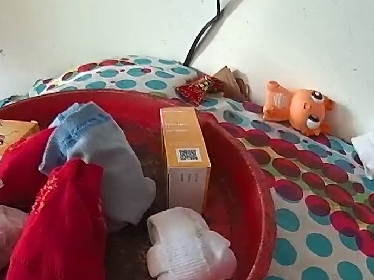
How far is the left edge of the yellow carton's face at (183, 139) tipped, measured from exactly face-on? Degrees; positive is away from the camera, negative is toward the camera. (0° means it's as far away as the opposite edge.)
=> -3
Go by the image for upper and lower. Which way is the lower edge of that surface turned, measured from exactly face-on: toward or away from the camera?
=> toward
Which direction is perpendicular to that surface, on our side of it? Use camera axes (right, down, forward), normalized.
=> (0.04, -0.82, -0.57)
